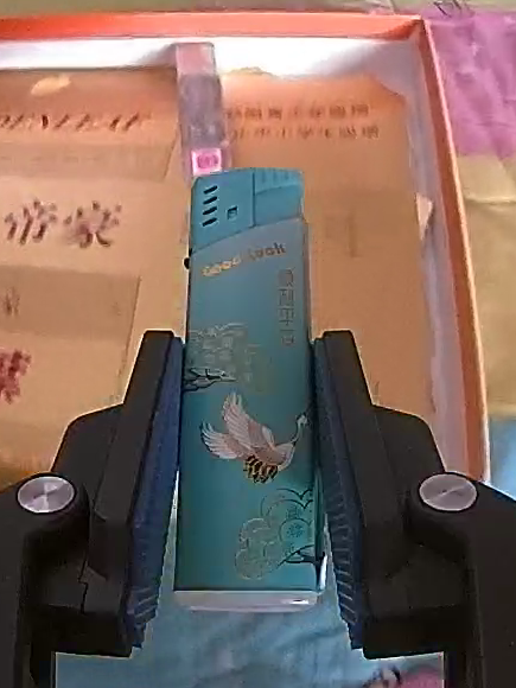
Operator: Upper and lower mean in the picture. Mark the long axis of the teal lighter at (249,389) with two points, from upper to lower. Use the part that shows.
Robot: (251,168) and (246,607)
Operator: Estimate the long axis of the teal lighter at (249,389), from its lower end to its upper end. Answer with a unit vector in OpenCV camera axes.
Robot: x=0.00, y=-0.87, z=0.48
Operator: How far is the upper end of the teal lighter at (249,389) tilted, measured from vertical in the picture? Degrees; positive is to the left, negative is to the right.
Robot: -1
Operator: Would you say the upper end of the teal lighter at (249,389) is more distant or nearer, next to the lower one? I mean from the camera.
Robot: more distant
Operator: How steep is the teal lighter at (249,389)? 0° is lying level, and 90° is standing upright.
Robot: 4°
